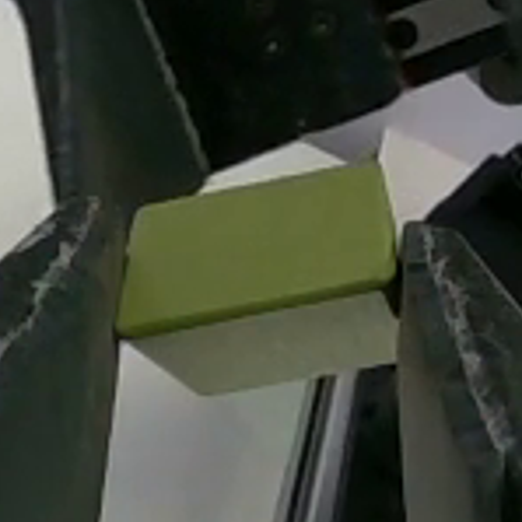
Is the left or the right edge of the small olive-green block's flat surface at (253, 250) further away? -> The left edge
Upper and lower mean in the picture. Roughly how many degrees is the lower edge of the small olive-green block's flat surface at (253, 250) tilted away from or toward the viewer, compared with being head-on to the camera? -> Toward the viewer by 44°
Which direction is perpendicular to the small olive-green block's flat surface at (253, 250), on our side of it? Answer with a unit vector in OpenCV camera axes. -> [-0.19, -0.68, -0.71]
